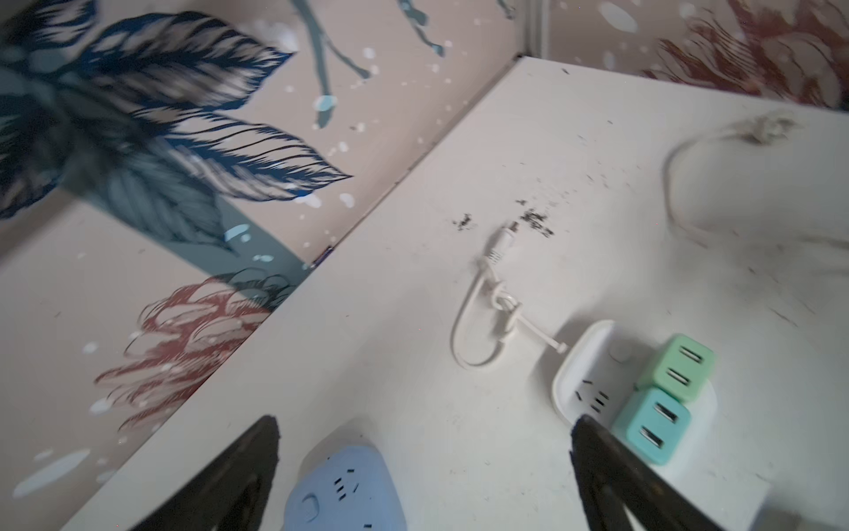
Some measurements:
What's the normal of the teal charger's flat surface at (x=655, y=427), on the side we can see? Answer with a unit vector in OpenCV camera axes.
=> [-0.23, -0.46, -0.86]
